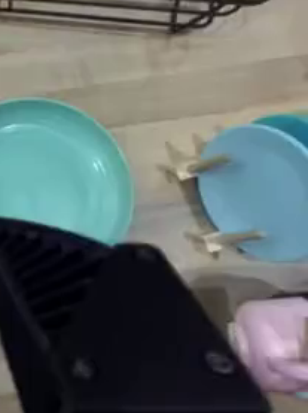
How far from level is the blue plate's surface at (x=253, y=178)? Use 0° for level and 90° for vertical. 78°
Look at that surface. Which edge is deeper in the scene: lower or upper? The lower edge
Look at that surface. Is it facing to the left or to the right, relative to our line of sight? To the left
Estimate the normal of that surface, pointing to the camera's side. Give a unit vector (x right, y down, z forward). [-0.71, 0.31, -0.63]
